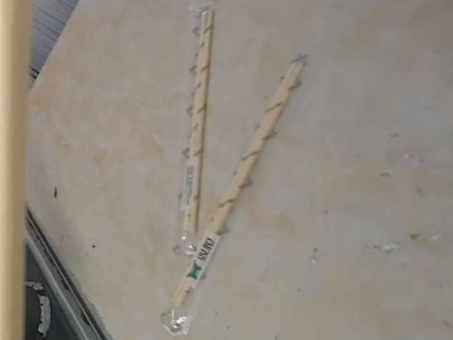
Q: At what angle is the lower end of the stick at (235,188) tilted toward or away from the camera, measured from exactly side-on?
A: Toward the camera by 1 deg
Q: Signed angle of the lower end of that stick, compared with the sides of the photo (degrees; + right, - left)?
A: -26
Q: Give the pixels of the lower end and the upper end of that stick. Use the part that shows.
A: (176,310) and (299,57)
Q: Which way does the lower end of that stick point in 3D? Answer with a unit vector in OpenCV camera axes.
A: [-0.43, 0.90, -0.04]
